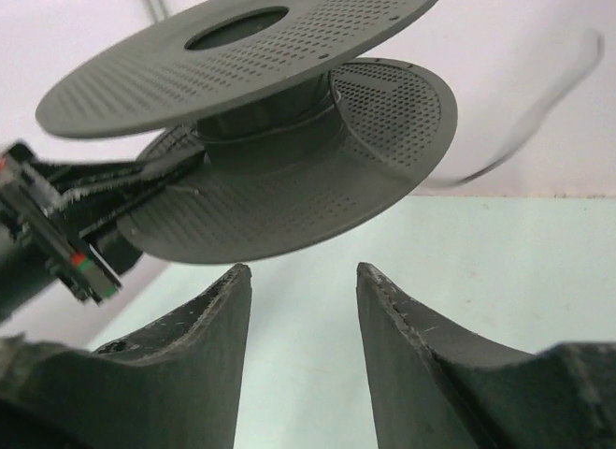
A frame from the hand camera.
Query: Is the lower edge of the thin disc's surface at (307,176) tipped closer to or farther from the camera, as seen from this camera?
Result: closer
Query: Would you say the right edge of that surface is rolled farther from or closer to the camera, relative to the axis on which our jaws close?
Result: closer
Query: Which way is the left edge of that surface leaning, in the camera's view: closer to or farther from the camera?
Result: farther
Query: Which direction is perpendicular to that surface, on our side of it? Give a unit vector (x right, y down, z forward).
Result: [-0.26, -0.72, -0.64]
